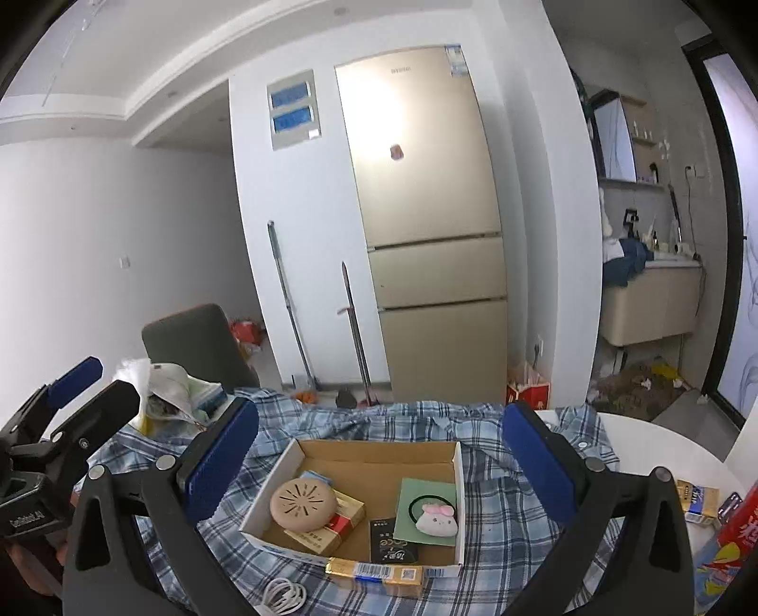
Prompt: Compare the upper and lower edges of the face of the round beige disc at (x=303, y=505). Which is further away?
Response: the upper edge

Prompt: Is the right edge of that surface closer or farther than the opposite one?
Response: closer

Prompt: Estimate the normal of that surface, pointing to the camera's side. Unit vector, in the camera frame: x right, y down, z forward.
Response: (-0.11, -0.96, -0.26)

